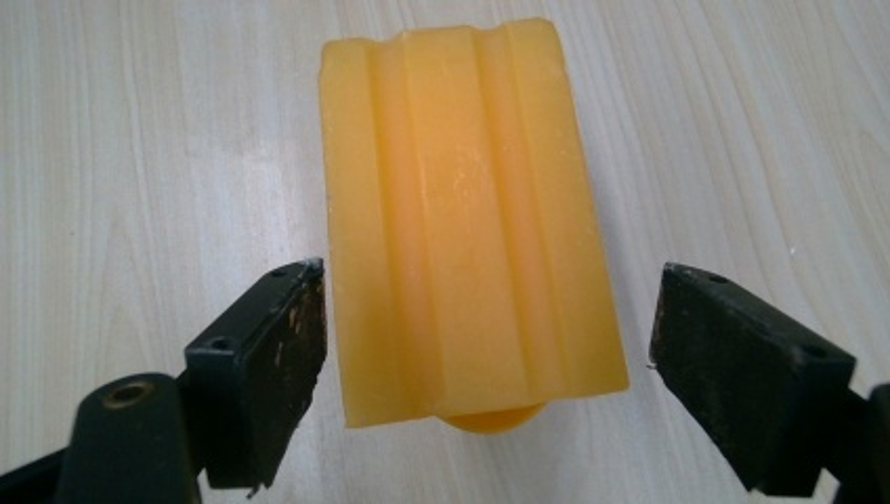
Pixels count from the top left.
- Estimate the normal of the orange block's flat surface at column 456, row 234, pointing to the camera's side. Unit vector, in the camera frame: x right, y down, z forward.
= x=0.01, y=-0.20, z=-0.98
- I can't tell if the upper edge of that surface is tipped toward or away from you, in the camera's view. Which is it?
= away
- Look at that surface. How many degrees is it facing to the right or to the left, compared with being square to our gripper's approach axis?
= 0 degrees
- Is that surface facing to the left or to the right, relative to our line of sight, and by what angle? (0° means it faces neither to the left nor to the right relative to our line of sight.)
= 2 degrees right
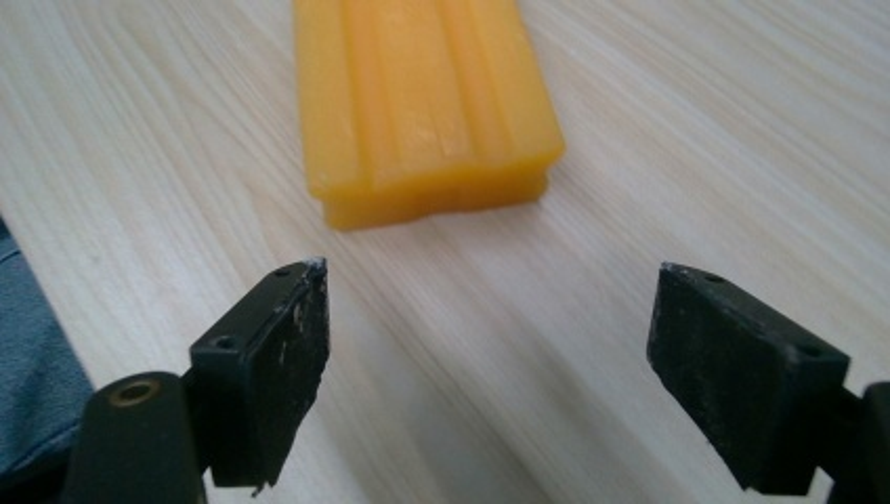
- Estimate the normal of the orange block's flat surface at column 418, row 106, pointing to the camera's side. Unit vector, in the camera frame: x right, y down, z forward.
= x=0.03, y=-0.37, z=-0.93
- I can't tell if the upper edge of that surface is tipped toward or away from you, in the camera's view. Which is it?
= away
